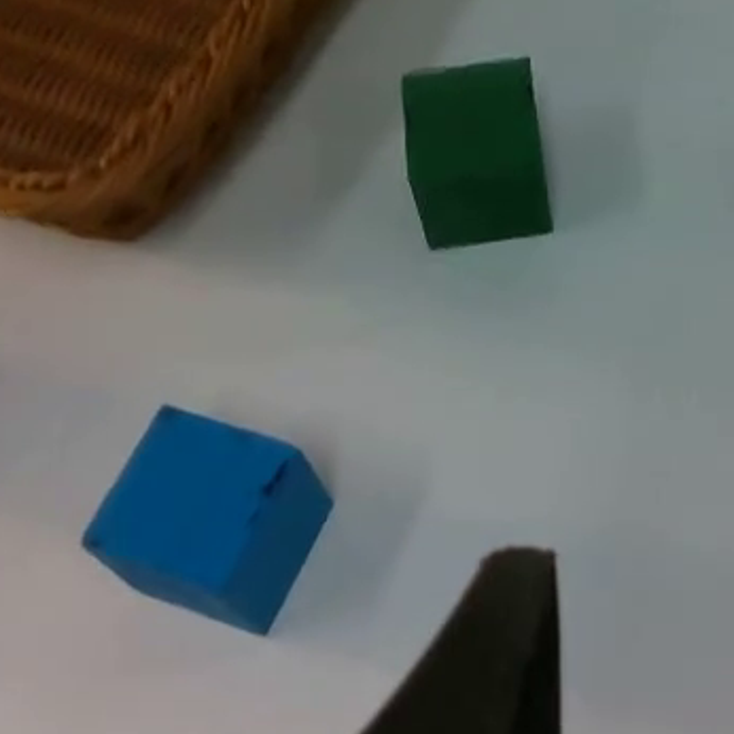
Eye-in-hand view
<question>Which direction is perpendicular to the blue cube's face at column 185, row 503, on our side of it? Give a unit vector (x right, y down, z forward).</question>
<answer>(-0.21, -0.48, -0.85)</answer>
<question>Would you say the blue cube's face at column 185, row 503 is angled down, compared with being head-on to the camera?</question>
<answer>no</answer>
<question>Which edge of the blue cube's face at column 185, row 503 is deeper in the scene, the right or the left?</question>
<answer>the left edge</answer>
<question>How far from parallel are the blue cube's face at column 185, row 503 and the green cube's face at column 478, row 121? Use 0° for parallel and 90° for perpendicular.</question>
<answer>2°</answer>
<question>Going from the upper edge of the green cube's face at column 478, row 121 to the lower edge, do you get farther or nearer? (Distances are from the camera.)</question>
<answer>nearer</answer>
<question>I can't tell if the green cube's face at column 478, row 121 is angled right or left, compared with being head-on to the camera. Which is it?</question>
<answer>left</answer>
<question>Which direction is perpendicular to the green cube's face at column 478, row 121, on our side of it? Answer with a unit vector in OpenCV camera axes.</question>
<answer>(-0.21, -0.45, -0.87)</answer>
